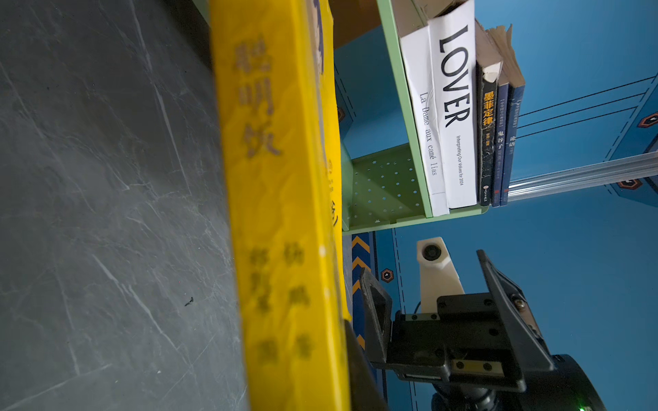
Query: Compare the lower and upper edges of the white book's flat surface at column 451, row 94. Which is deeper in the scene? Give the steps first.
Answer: Normal (right, down, forward): x=-0.06, y=0.79, z=-0.61
Result: the lower edge
